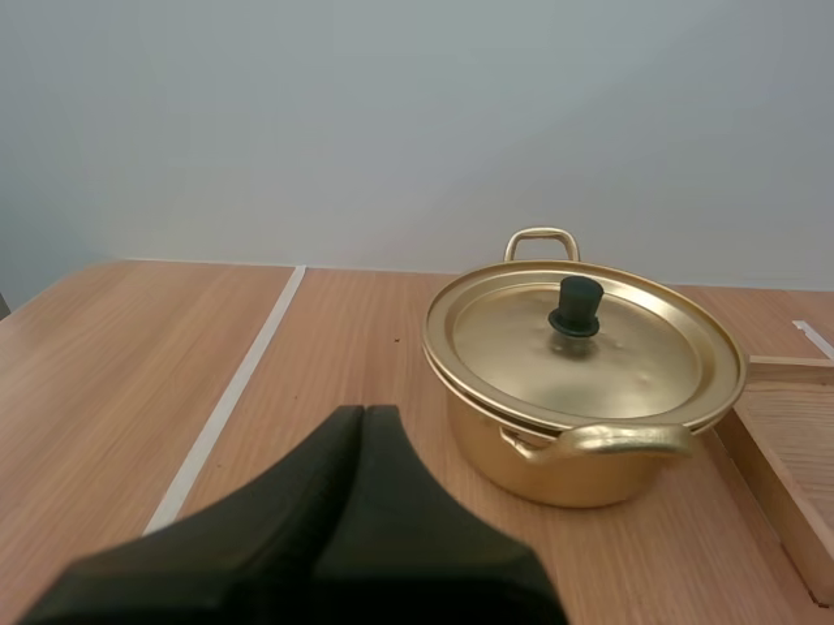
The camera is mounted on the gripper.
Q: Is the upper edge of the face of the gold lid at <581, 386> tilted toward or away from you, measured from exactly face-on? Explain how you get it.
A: Normal (right, down, forward): x=0.00, y=-0.87, z=-0.49
Result: away
